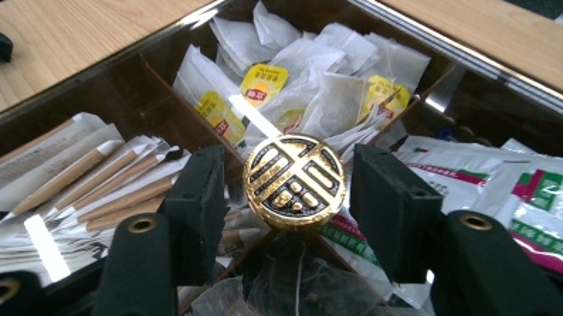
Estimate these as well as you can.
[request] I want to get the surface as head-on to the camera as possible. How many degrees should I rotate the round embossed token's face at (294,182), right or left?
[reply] turn it 3° left
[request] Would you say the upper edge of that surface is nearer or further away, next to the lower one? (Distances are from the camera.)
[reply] further away
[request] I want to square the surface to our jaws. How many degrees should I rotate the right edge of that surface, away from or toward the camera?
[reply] turn it 3° away from the camera
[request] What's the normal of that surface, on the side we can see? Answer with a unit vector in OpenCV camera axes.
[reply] x=0.01, y=-0.53, z=-0.85
